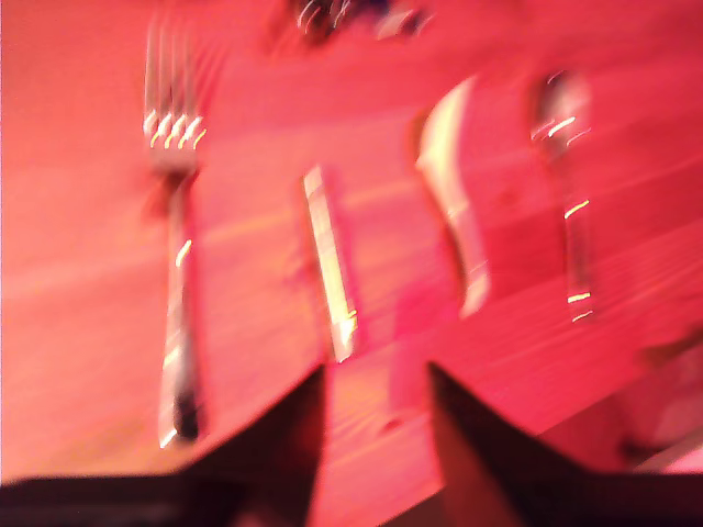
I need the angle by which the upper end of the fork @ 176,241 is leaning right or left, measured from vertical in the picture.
2 degrees left
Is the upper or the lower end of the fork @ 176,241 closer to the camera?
lower
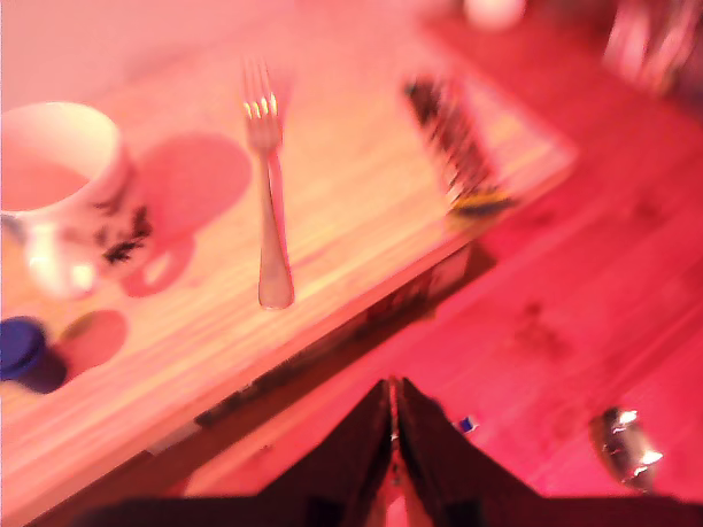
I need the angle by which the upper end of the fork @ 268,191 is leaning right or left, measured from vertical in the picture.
4 degrees left
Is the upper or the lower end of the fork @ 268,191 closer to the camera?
lower
